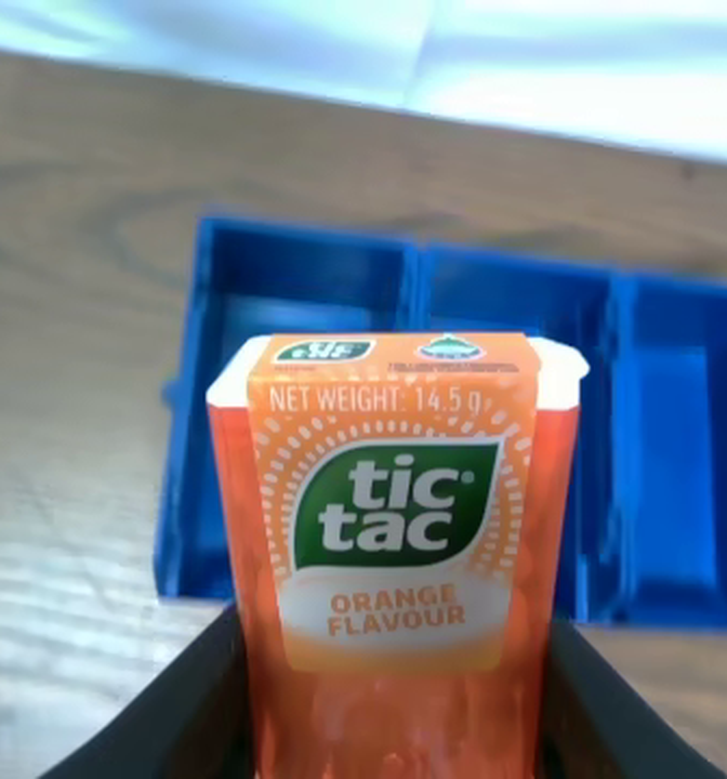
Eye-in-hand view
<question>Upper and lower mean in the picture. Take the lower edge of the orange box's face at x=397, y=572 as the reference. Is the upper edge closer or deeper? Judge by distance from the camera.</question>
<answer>Closer.</answer>
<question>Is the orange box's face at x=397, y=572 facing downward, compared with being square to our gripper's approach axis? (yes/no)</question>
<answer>No.</answer>
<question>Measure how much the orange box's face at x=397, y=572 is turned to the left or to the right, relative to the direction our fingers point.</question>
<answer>To the right by 3°.</answer>
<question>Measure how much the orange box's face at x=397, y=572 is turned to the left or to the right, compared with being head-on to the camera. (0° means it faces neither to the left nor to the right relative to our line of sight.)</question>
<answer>0°.</answer>
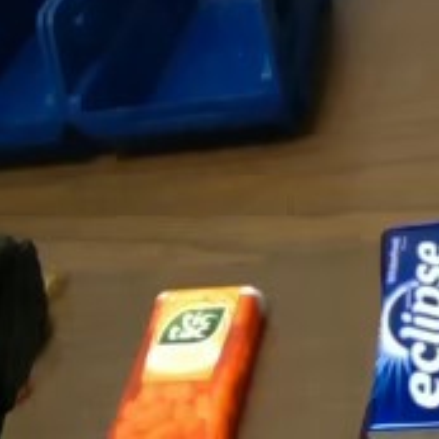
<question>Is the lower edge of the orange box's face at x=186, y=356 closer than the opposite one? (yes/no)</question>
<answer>Yes.</answer>
